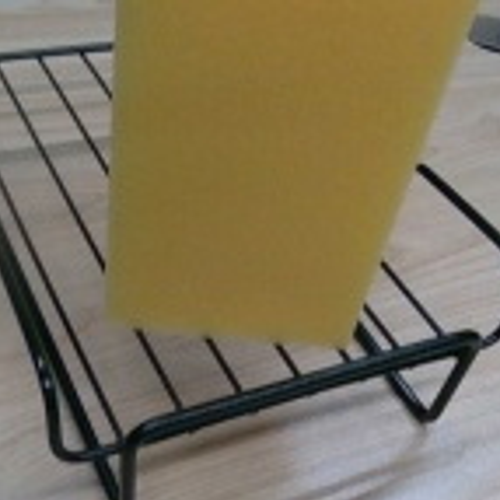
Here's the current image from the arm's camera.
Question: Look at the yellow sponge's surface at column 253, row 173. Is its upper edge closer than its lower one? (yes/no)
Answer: yes

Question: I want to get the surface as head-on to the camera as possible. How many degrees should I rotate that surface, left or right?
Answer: 0 degrees

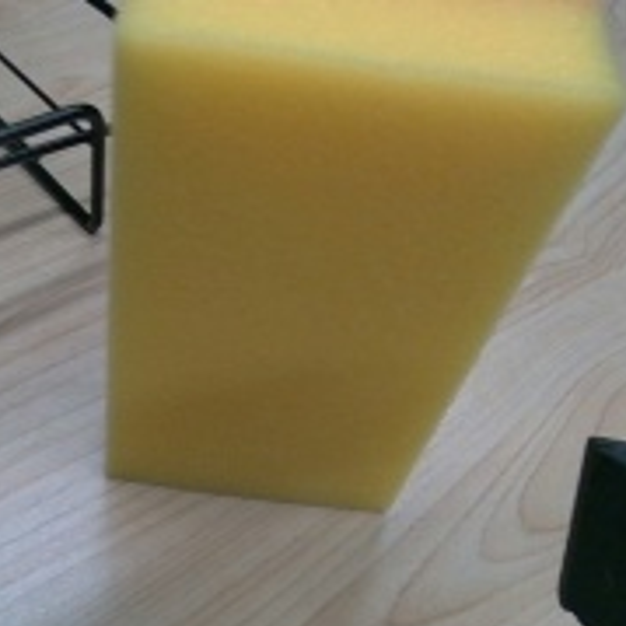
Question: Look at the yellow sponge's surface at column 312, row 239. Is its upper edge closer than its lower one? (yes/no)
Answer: yes

